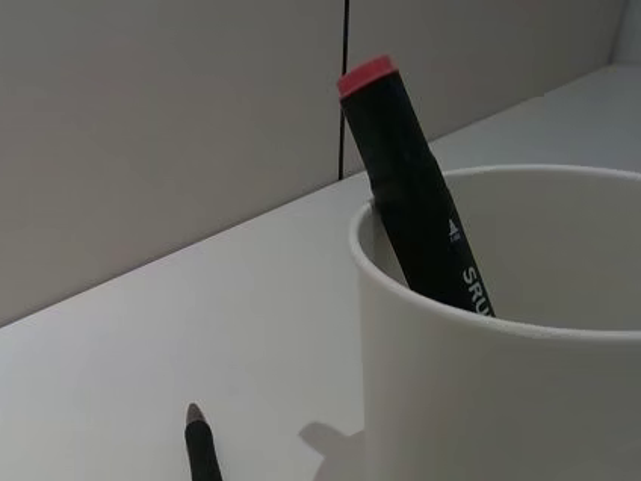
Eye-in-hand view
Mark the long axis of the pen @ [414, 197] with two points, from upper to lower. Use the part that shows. [364, 64] and [461, 325]
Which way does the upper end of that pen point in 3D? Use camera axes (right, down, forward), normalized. (-0.38, -0.91, -0.13)
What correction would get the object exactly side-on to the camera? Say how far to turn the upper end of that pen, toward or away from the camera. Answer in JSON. {"turn": "away", "degrees": 7}
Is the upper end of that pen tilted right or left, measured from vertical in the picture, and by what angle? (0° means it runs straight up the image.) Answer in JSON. {"direction": "left", "degrees": 20}
